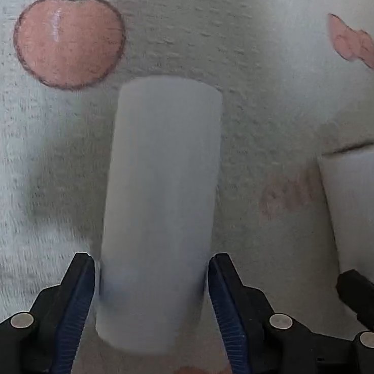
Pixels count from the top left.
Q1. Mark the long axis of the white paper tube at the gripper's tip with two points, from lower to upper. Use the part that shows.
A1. 137,354 and 176,77

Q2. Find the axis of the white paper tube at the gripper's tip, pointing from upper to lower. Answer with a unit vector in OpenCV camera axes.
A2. x=-0.14, y=0.99, z=-0.03

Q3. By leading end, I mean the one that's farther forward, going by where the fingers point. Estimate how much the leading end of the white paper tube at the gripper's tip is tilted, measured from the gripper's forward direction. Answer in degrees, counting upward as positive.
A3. 73

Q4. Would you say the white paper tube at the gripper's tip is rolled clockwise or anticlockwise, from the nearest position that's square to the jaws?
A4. clockwise

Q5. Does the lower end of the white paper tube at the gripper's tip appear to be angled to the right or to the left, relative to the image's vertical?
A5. to the left

